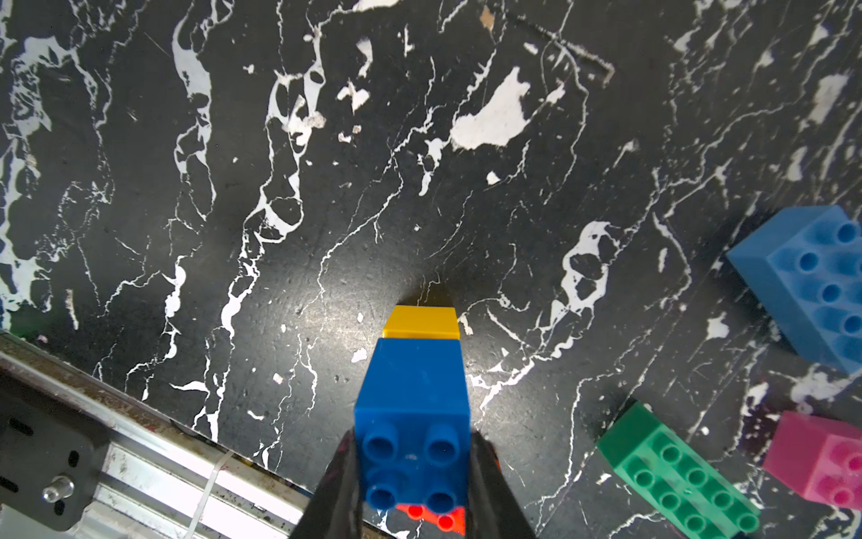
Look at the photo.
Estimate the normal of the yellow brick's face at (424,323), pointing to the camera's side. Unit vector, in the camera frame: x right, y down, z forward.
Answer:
[0.01, -0.98, -0.22]
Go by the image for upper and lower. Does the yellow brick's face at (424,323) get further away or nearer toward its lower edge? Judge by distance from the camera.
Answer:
nearer
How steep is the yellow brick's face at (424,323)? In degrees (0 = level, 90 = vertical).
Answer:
86°
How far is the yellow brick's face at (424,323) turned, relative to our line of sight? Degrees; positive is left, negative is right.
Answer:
-2
